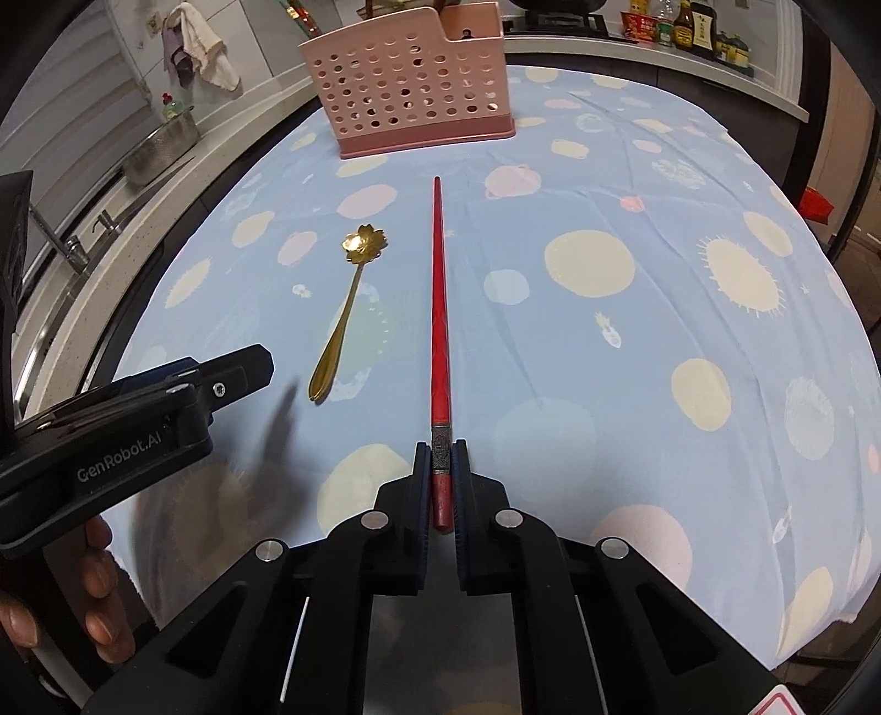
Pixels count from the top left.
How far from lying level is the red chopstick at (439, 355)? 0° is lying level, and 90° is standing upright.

3 deg

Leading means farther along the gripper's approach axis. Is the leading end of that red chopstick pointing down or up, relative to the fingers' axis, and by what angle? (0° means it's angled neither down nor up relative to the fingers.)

Up by 42 deg

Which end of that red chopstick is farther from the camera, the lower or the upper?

The upper end

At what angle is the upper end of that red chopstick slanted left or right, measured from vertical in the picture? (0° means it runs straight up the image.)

Left by 1 deg

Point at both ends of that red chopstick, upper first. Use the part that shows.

(437, 177) and (442, 533)

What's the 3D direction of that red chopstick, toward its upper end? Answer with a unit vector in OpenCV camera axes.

x=-0.01, y=-0.82, z=0.57

